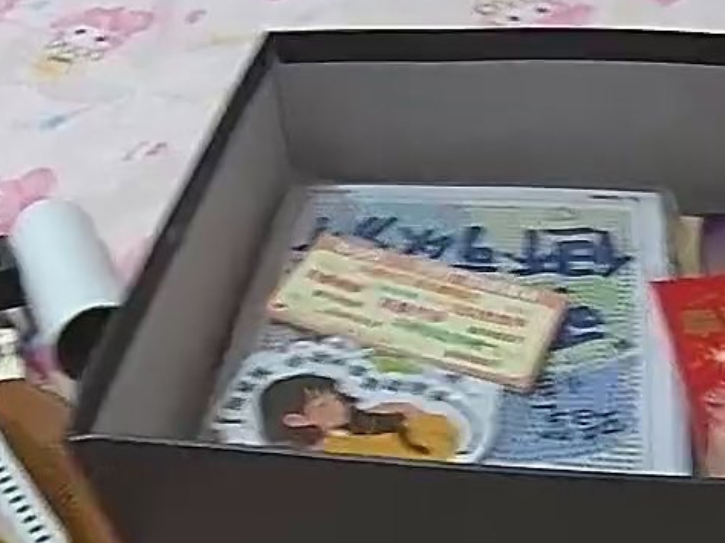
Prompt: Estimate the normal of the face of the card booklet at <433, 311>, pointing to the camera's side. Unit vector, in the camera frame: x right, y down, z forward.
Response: [-0.09, -0.77, -0.64]

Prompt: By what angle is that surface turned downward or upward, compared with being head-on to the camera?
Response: 48° up.

